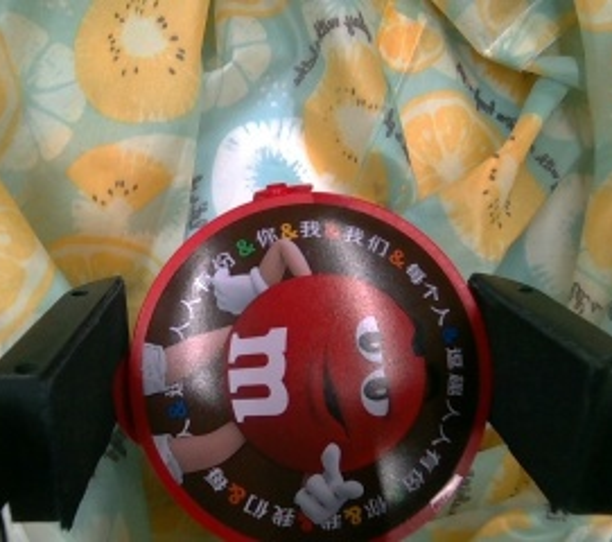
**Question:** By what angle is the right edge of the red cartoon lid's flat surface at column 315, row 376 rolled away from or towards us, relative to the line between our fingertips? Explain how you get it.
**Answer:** Normal (right, down, forward): x=0.13, y=-0.03, z=-0.99
Line between the fingertips: x=0.99, y=0.01, z=0.11
Result: 1 degree away

